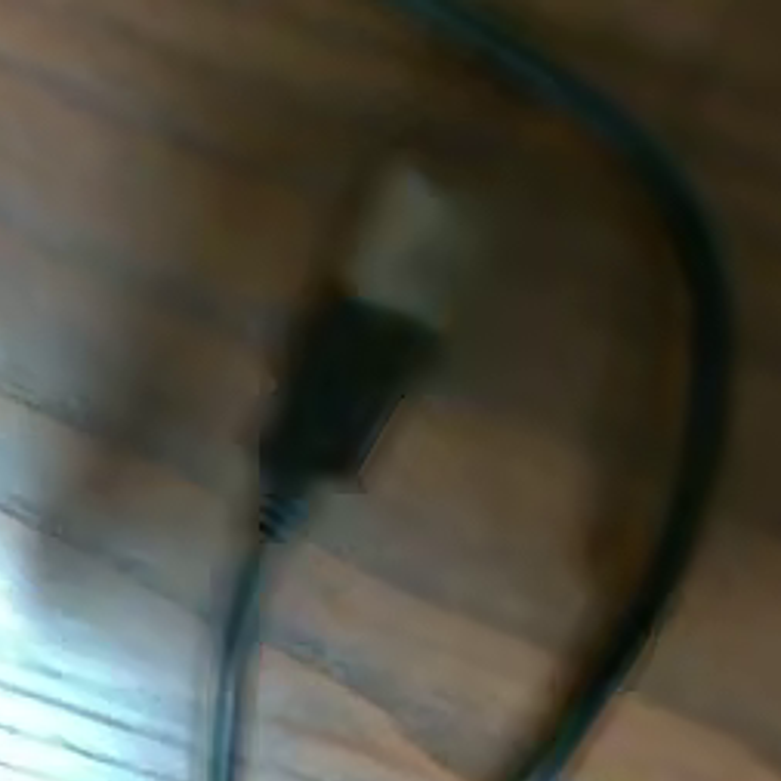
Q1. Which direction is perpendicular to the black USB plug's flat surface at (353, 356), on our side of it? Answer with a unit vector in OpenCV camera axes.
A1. x=0.12, y=0.13, z=-0.98

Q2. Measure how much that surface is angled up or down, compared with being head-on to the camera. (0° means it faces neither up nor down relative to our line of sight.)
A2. 5 degrees down.

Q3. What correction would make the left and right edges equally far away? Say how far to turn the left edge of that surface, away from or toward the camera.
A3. Turn it 5 degrees away from the camera.

